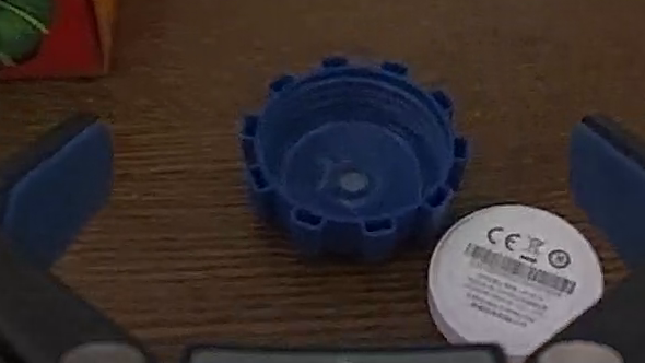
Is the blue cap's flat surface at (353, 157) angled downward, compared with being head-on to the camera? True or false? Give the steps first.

Normal (right, down, forward): x=-0.09, y=-0.43, z=-0.90
Result: False

